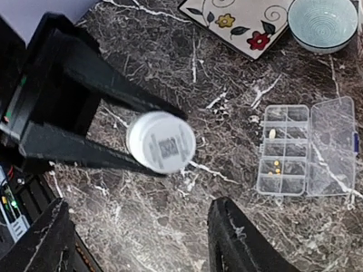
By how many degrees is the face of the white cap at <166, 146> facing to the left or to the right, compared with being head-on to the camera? 13° right
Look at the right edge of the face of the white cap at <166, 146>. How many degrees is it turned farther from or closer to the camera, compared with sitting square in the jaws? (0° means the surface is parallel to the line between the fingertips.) 9° farther
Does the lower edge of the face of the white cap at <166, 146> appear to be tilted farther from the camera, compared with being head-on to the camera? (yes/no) yes
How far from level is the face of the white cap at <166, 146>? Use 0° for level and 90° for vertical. 44°
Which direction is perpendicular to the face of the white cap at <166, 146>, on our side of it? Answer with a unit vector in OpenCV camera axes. (0.27, 0.11, -0.96)
